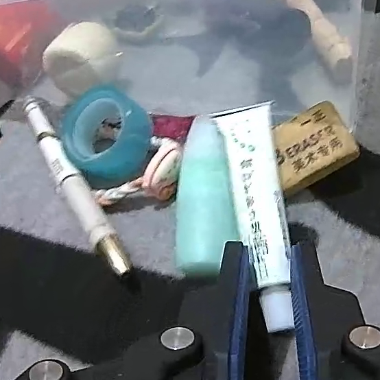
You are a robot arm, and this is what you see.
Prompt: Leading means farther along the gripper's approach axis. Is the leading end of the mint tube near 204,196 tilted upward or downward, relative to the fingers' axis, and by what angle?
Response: up by 39 degrees

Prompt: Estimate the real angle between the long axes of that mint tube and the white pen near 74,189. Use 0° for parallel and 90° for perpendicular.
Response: 38 degrees

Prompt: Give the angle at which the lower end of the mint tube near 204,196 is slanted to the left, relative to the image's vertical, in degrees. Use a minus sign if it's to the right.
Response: 0

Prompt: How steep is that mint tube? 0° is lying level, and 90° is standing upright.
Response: 7 degrees

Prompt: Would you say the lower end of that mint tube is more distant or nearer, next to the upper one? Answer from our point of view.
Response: nearer

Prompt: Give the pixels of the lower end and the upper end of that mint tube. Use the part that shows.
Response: 204,277 and 206,115

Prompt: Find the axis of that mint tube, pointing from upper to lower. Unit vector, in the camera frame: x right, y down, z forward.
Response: x=-0.03, y=0.86, z=-0.52

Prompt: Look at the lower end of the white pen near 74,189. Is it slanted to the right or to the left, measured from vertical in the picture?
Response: right

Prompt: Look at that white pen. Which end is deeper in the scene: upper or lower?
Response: upper

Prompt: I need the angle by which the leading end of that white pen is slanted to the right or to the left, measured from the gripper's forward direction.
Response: left by 42 degrees

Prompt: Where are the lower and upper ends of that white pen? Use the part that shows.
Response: 127,275 and 27,99

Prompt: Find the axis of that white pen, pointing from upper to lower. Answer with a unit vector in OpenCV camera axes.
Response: x=0.53, y=0.55, z=-0.65

